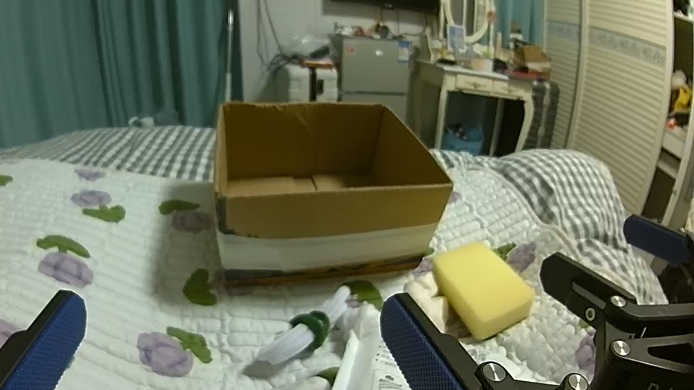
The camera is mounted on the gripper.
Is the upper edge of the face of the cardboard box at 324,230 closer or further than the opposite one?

closer

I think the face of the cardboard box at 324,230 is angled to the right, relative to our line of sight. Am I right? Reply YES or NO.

YES

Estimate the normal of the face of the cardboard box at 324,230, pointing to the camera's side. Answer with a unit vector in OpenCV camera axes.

[0.32, 0.57, -0.76]

